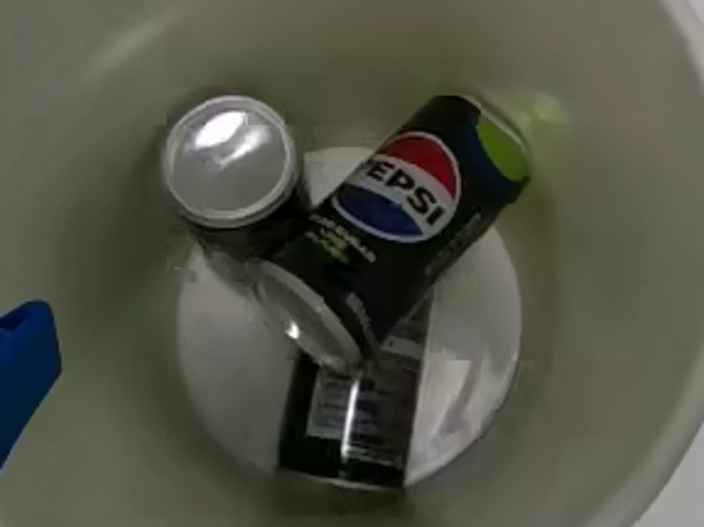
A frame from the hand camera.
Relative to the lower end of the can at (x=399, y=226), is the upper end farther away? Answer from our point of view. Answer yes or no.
yes

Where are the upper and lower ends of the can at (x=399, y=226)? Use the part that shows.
(x=500, y=119) and (x=292, y=339)

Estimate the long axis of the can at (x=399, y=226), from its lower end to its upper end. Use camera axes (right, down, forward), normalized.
[0.68, -0.70, 0.21]

